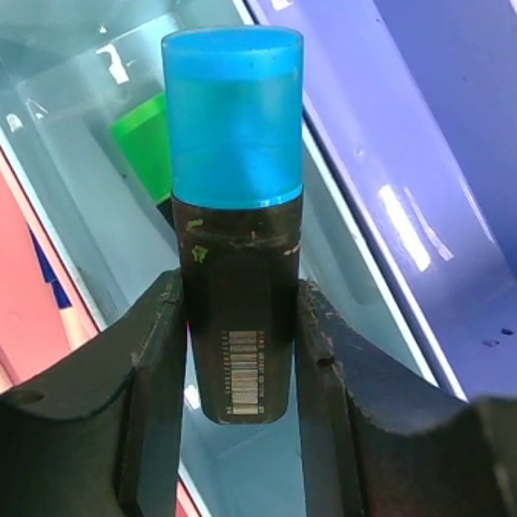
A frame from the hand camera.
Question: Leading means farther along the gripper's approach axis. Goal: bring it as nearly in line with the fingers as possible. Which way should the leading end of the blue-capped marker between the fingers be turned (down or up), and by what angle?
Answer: turn it 73 deg down

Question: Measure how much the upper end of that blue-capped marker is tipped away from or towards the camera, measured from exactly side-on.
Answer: 37 deg towards the camera

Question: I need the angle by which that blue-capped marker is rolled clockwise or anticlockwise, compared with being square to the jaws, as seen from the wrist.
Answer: 2 deg anticlockwise

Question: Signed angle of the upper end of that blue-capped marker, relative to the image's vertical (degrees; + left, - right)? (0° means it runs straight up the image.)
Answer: 2

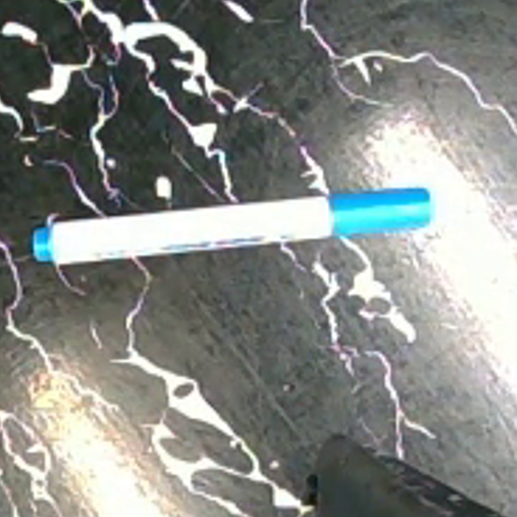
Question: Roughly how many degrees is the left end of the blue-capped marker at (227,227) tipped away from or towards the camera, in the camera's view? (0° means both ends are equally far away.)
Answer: 0 deg

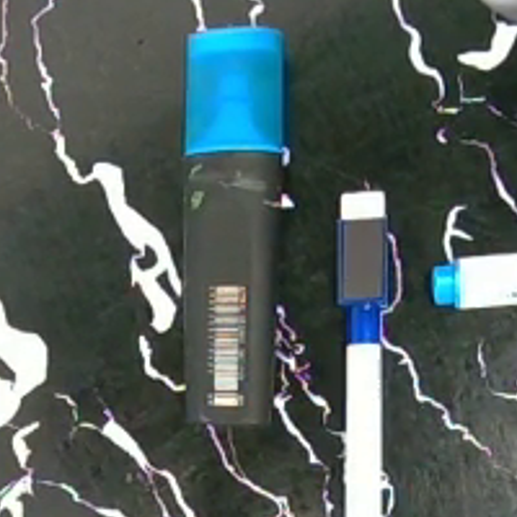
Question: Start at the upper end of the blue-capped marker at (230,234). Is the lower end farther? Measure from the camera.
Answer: no

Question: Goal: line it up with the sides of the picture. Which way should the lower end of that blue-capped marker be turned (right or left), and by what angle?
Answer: turn it 1 deg right

